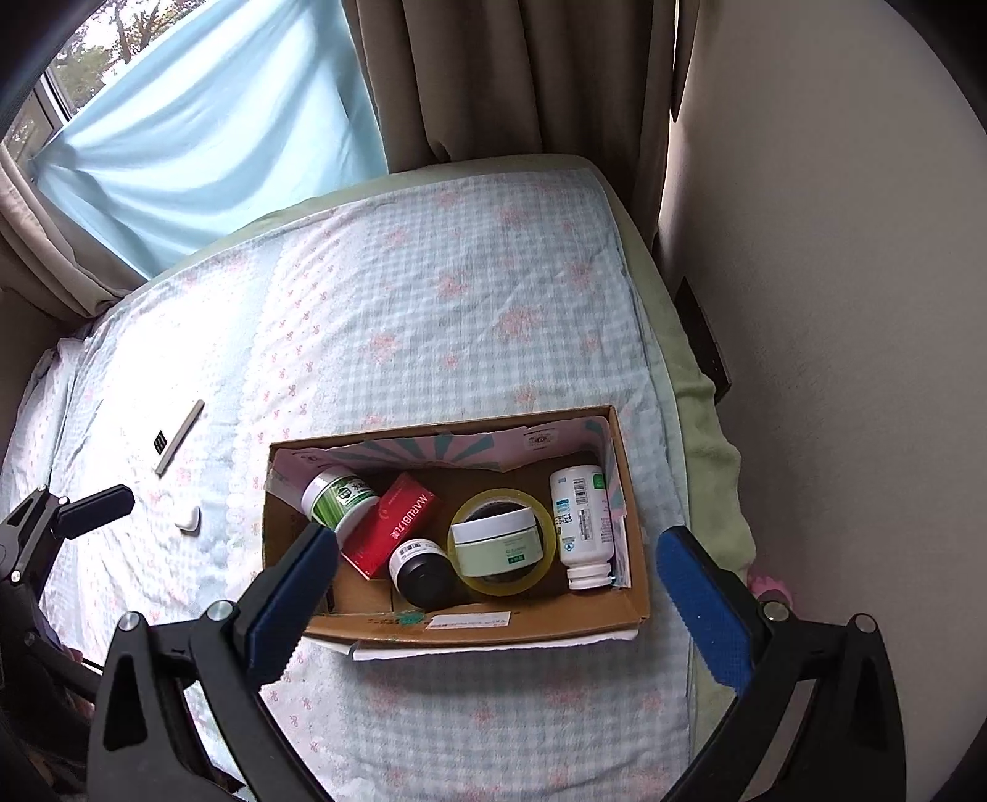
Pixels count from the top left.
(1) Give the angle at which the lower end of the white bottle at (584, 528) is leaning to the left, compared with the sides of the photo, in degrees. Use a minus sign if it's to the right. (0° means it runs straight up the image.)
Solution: -6
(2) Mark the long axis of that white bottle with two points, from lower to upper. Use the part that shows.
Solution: (590, 590) and (576, 465)
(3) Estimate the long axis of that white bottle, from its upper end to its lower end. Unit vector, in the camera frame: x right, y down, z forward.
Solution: x=0.09, y=0.94, z=-0.34
